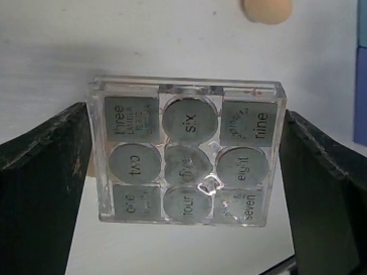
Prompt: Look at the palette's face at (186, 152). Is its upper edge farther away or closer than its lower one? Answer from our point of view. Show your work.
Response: Normal (right, down, forward): [0.02, 0.58, -0.81]
Result: closer

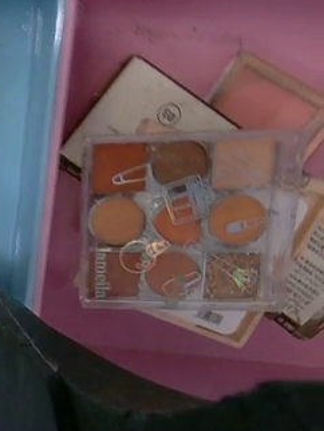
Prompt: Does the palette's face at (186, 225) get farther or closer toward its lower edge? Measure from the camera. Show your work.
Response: Normal (right, down, forward): [0.24, 0.24, -0.94]
Result: farther

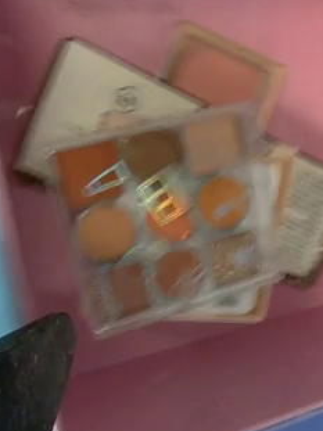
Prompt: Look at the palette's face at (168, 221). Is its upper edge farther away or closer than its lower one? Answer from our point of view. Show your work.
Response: Normal (right, down, forward): [0.25, 0.23, -0.94]
Result: closer

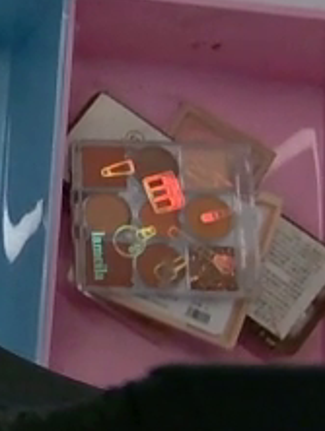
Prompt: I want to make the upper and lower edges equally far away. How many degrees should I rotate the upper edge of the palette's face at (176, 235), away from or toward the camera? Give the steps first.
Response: Normal (right, down, forward): [0.39, -0.14, -0.91]
Result: turn it 8 degrees toward the camera

